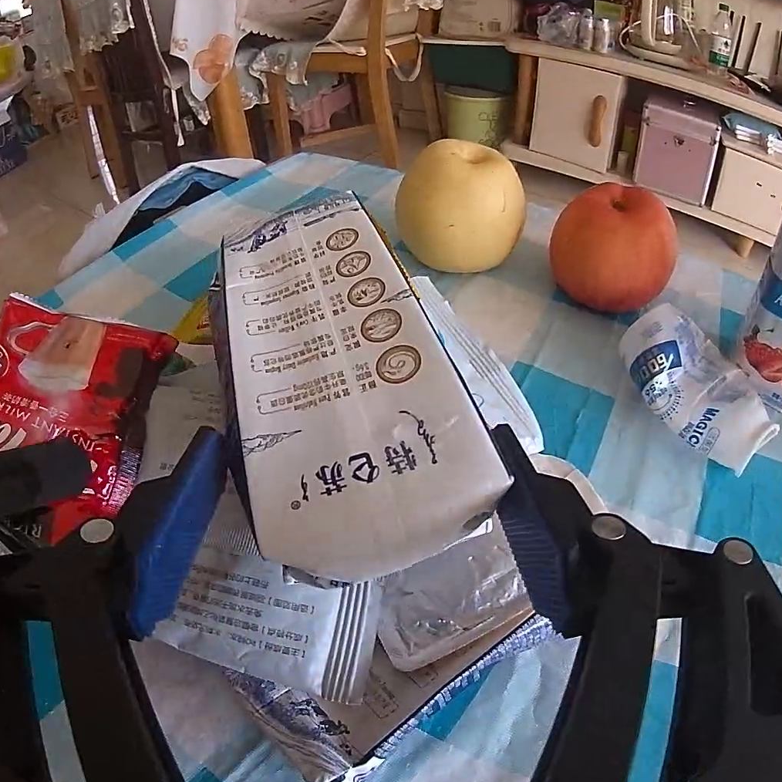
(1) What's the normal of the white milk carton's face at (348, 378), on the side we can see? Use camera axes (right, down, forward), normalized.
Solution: [-0.13, -0.56, -0.82]
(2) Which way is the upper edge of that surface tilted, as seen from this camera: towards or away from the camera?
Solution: away from the camera
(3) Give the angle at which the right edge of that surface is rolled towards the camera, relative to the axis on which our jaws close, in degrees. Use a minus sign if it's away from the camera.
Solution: 11
